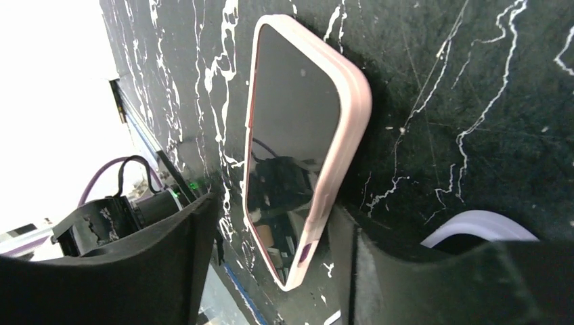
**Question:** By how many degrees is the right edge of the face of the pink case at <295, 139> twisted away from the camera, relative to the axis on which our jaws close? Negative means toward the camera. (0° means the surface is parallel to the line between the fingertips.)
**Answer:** -60

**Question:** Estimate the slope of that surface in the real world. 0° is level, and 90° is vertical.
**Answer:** 9 degrees.

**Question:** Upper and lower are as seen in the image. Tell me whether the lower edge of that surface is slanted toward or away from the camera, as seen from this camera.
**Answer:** Away.

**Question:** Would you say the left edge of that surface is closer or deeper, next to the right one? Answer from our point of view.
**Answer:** Deeper.

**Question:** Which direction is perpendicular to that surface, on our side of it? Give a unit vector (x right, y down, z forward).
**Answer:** x=-0.86, y=0.24, z=-0.45

